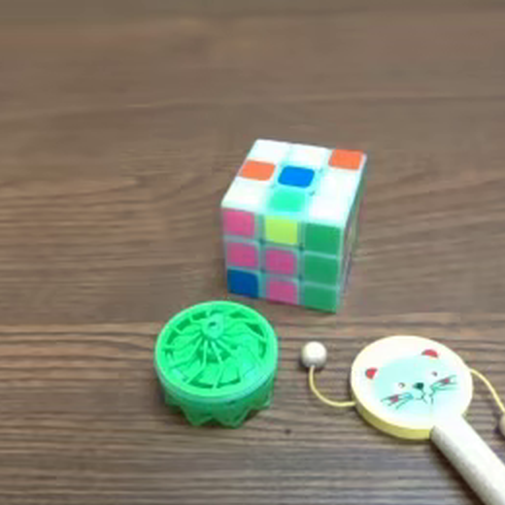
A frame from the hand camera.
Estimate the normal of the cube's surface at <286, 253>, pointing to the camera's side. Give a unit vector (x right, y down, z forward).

(-0.30, 0.64, -0.71)

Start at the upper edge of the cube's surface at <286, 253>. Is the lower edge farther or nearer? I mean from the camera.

farther

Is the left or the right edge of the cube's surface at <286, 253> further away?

left

